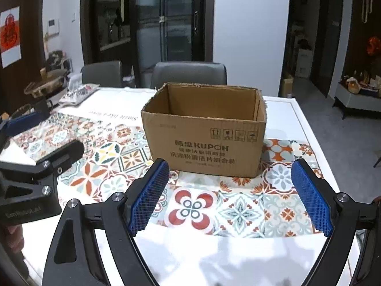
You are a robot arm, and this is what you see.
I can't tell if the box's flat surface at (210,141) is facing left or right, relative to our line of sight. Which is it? left
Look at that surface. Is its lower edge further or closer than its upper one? further
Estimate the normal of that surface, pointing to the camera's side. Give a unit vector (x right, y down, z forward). (-0.24, 0.66, -0.71)
